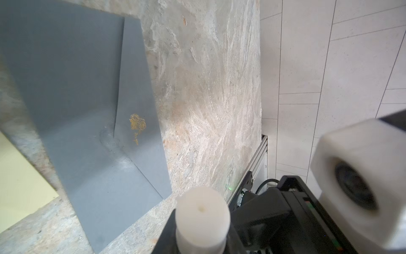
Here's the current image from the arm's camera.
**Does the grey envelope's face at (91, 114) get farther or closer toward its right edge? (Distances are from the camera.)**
Farther

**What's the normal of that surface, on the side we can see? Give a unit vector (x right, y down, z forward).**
(0.78, 0.10, -0.61)

